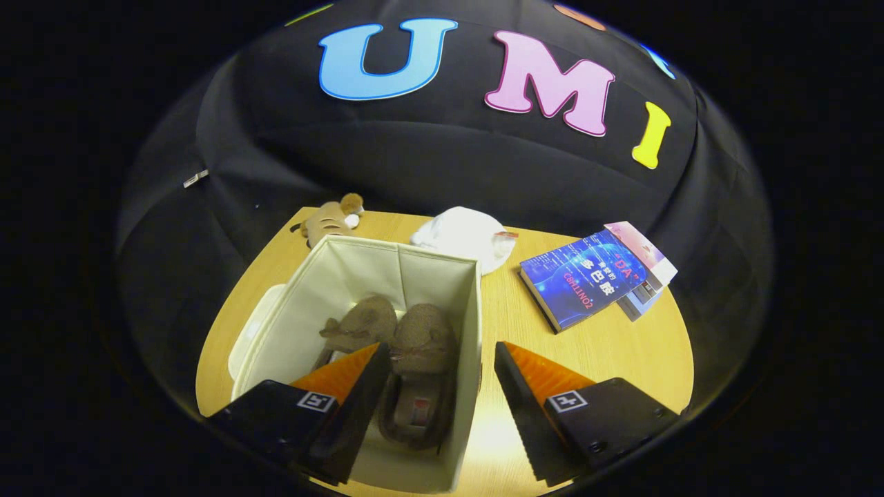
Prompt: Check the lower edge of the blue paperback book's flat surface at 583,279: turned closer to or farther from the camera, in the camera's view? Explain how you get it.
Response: Normal (right, down, forward): [-0.16, -0.66, -0.73]
Result: Closer to the camera

